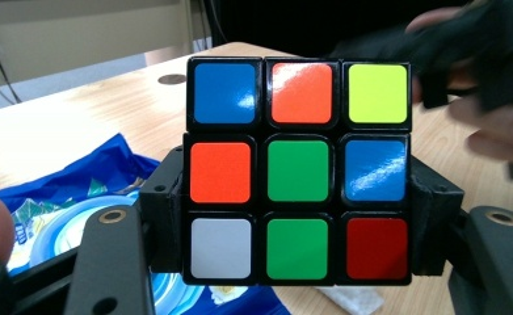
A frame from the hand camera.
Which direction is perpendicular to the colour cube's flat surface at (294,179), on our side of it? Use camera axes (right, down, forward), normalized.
(-0.02, -0.02, -1.00)

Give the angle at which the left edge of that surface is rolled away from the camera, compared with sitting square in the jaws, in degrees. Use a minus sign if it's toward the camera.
1

